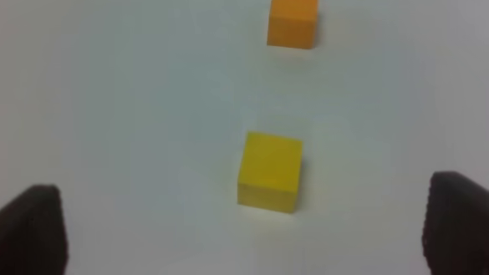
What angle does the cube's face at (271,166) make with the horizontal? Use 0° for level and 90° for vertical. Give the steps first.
Normal (right, down, forward): (0.04, -0.50, -0.87)
Up: (0.03, -0.52, -0.85)
Result: 1 degree
